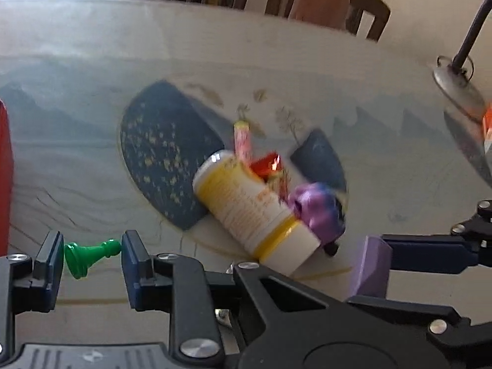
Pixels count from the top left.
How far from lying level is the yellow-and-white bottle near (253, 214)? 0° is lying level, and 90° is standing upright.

1°

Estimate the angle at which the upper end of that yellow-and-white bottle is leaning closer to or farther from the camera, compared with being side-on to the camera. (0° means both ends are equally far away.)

10° farther

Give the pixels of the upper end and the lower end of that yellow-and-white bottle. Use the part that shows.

(204, 161) and (299, 267)

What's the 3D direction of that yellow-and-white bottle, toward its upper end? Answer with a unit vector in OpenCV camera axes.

x=-0.68, y=-0.70, z=0.24

